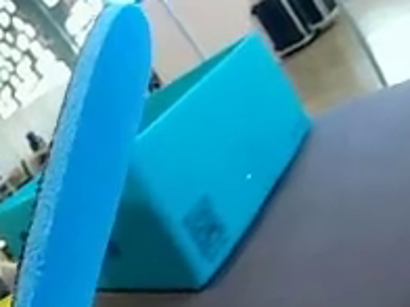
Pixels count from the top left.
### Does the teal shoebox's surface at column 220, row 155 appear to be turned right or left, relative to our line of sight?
right

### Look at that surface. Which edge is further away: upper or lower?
upper

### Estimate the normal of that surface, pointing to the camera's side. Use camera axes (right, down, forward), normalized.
(0.70, -0.26, -0.67)

